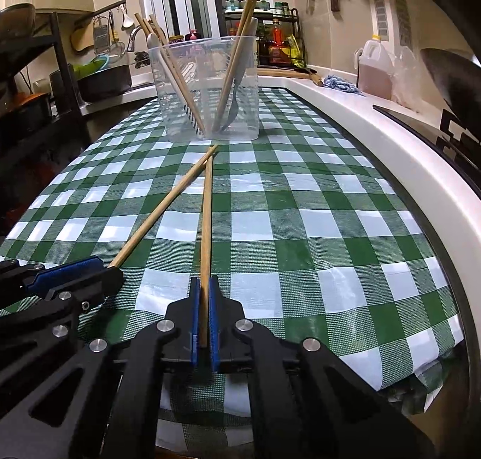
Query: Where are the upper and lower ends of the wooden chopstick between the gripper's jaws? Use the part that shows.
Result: x=208, y=156 and x=203, y=347
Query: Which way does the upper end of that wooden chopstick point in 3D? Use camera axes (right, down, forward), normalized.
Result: [-0.09, -0.70, 0.71]
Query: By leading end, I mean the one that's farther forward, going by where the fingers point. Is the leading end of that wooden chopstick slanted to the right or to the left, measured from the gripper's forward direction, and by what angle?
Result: 2 degrees right
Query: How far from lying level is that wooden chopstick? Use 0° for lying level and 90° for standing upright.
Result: 1 degree
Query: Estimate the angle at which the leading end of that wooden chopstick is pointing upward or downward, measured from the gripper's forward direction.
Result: 30 degrees up
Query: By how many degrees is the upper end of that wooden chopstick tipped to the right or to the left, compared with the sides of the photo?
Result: 2 degrees right
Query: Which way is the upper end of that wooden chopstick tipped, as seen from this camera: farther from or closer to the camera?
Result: farther
